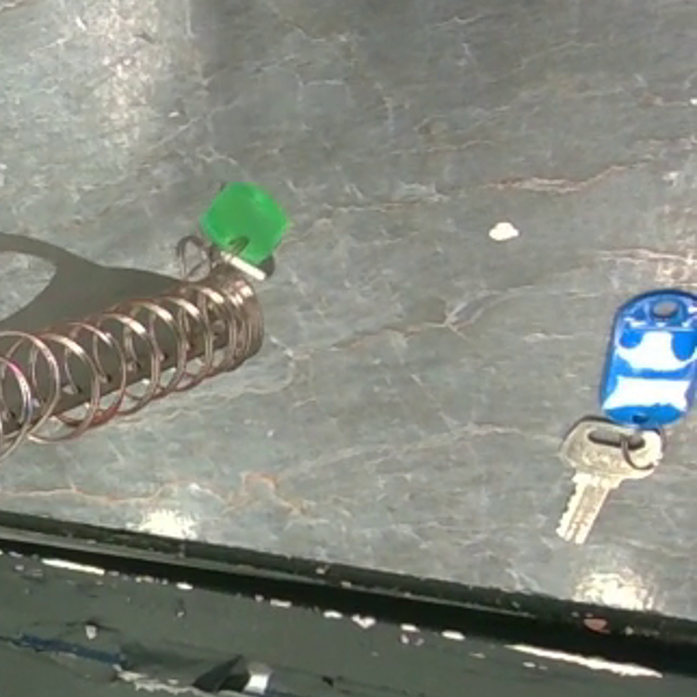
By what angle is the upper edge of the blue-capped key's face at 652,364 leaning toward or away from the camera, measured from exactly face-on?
27° toward
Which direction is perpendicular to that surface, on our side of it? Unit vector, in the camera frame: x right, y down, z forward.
[-0.17, 0.44, -0.88]
